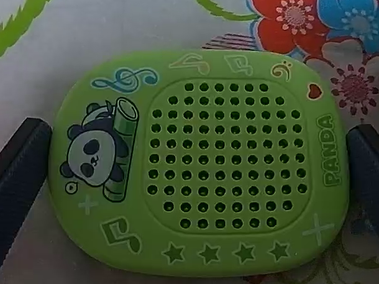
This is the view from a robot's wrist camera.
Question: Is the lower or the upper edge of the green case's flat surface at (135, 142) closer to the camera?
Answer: The lower edge

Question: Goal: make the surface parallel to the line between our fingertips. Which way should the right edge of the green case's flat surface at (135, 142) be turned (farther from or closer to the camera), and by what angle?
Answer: Turn it farther from the camera by 1°

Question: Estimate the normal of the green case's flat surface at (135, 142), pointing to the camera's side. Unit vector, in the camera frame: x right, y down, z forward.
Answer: x=-0.01, y=-0.31, z=-0.95

